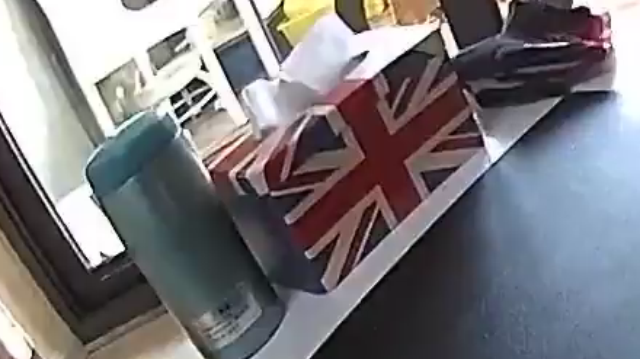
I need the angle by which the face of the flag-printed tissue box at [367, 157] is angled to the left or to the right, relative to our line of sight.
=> 33 degrees right
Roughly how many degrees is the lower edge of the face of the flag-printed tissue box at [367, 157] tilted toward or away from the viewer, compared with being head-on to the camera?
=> 4 degrees away
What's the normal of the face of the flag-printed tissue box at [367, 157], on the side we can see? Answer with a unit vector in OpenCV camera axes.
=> (0.50, 0.07, -0.86)
